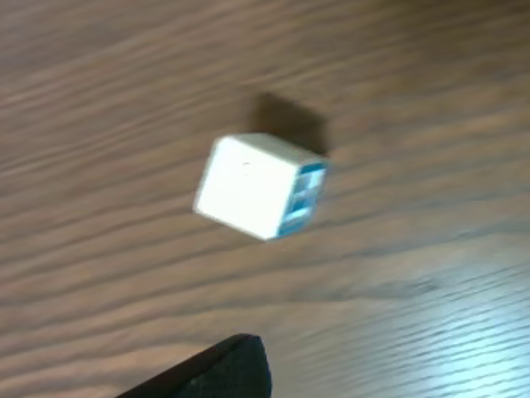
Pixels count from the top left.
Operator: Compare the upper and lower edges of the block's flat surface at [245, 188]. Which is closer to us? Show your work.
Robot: Normal (right, down, forward): [-0.44, 0.18, -0.88]
Result: Upper.
